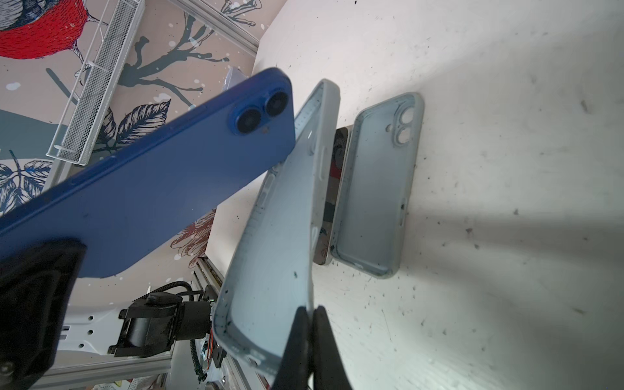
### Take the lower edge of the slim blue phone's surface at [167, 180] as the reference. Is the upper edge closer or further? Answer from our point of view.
closer

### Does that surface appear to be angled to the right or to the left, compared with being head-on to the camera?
to the right

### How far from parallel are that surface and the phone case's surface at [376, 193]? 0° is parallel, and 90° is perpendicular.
64°

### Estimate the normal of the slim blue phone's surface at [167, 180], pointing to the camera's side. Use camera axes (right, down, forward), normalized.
[0.60, 0.71, -0.37]

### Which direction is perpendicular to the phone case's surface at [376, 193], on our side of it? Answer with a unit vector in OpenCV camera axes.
[-0.79, -0.24, -0.56]

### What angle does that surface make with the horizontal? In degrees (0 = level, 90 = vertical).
1°

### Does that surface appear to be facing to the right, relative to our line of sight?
no

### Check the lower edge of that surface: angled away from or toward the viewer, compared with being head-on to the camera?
toward the viewer

